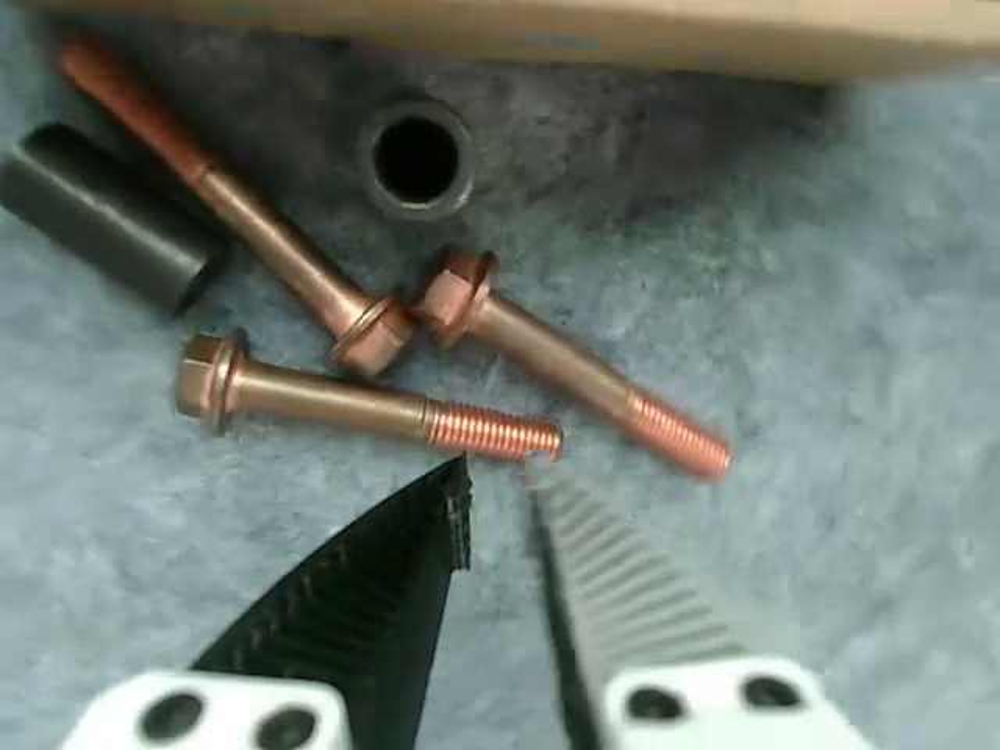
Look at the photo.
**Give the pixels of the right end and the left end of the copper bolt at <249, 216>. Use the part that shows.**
<396, 355> and <69, 44>

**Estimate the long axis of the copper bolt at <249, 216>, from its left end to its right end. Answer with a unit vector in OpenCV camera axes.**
x=0.71, y=0.69, z=0.16

